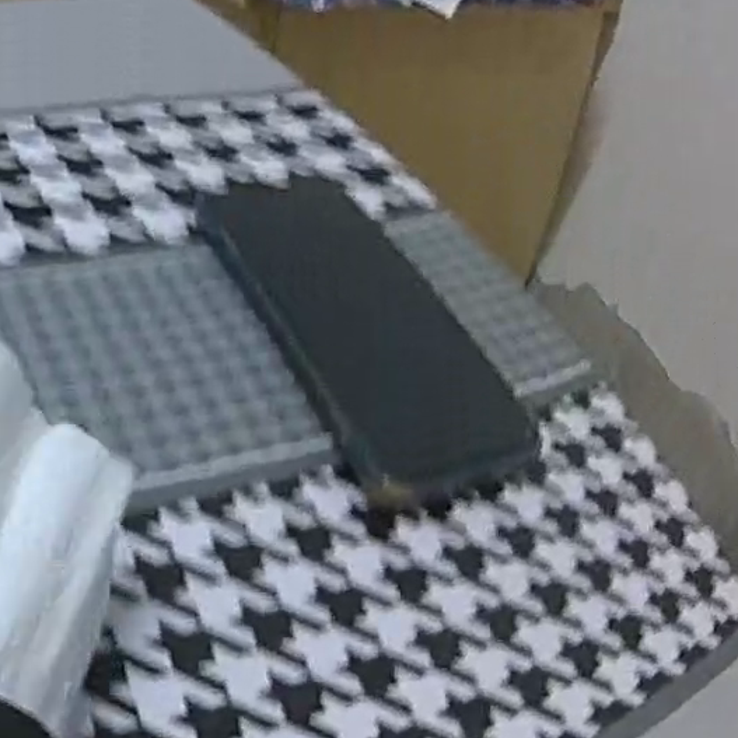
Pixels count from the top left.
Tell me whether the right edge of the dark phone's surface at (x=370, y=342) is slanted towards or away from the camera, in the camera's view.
Away.
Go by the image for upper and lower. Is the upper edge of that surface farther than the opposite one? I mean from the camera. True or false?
True.
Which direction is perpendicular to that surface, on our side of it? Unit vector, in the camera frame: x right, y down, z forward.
x=0.29, y=-0.72, z=-0.63
